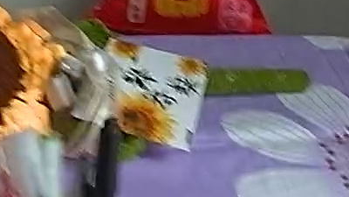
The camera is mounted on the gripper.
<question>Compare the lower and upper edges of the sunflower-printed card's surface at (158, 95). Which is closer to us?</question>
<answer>Lower.</answer>
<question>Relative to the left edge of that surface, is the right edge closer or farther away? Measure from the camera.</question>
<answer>Farther away.</answer>
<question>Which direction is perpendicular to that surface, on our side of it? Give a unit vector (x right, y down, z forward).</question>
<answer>(0.20, -0.73, -0.65)</answer>
